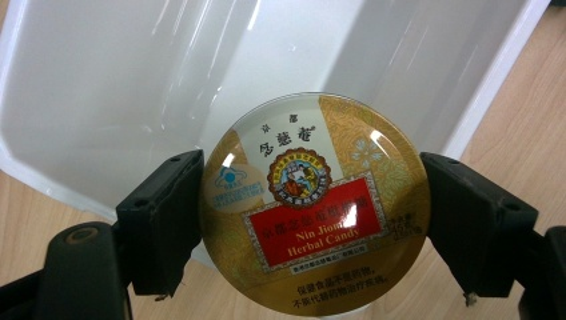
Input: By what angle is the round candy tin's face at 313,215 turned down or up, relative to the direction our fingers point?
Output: 11 degrees up.
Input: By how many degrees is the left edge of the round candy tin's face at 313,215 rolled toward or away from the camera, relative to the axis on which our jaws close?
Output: 0 degrees.
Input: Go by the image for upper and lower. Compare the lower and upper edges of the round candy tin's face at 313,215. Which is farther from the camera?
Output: Lower.
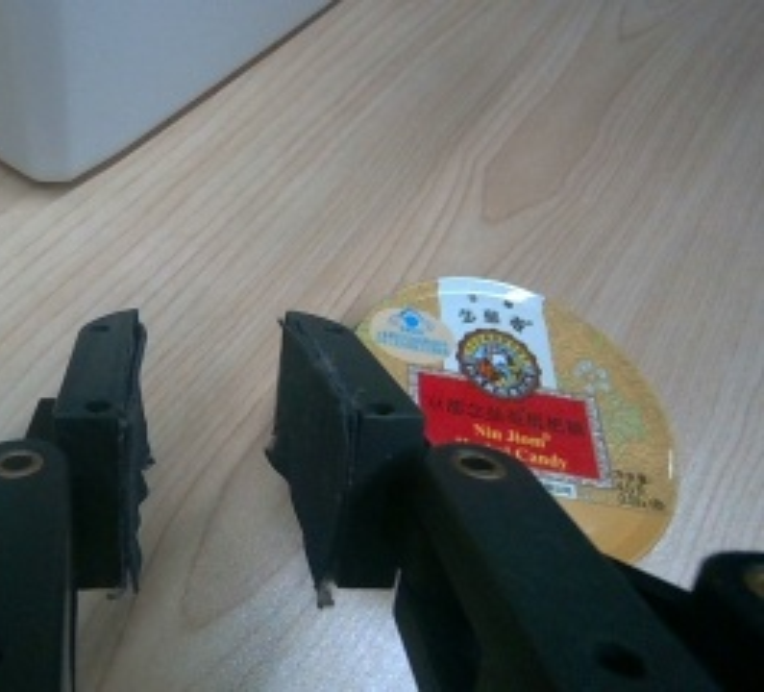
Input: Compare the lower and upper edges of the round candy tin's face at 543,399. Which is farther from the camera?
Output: Upper.
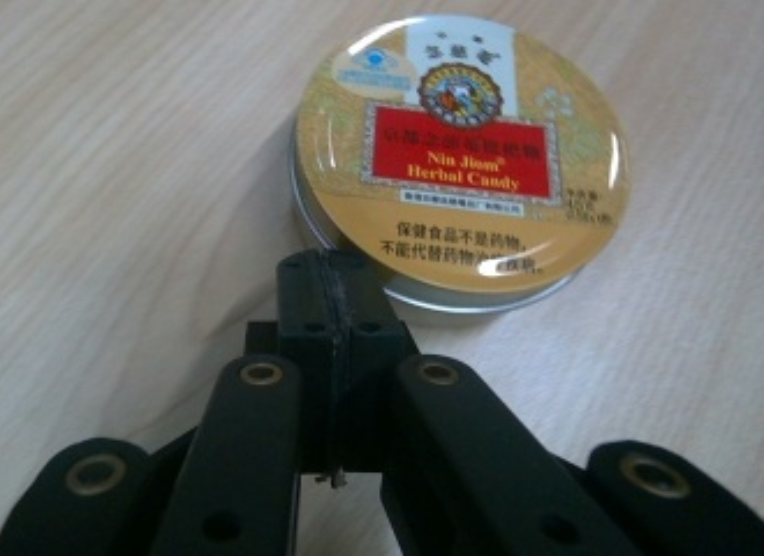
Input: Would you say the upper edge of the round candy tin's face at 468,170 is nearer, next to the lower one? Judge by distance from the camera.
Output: No.
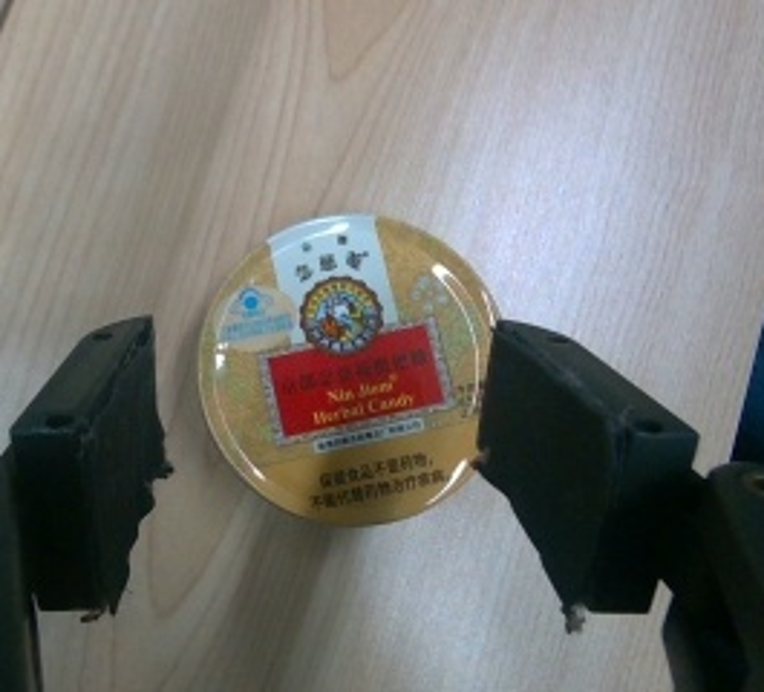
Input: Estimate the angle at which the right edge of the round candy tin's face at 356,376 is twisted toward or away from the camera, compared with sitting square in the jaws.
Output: 2 degrees toward.
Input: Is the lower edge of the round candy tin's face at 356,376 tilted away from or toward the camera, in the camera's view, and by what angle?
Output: 3 degrees toward.
